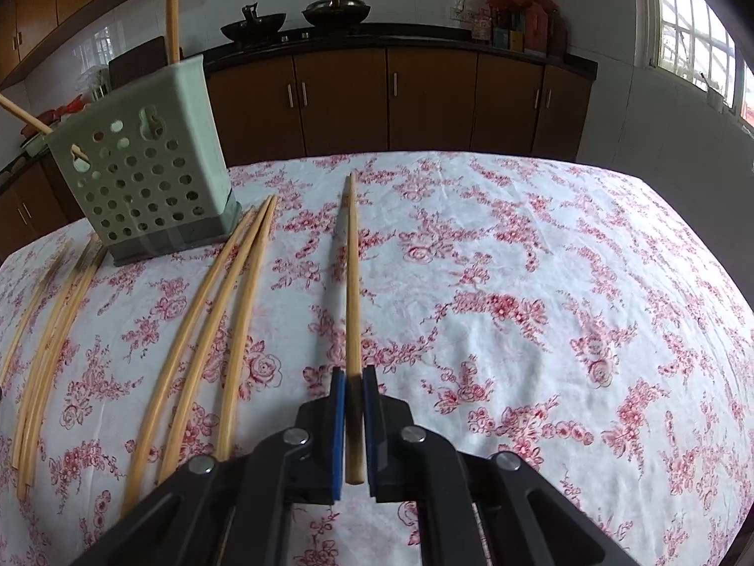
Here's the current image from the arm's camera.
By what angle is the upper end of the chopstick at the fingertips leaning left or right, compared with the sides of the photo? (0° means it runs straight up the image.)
left by 1 deg
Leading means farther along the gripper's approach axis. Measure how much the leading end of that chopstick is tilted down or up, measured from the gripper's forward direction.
up by 30 deg
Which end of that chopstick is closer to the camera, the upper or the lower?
lower
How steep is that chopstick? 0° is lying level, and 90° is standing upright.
4 deg
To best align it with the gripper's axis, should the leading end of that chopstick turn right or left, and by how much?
0 deg
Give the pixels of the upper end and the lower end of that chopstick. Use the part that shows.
(352, 170) and (355, 484)
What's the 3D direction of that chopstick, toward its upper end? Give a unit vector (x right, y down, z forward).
(-0.06, -0.66, 0.75)
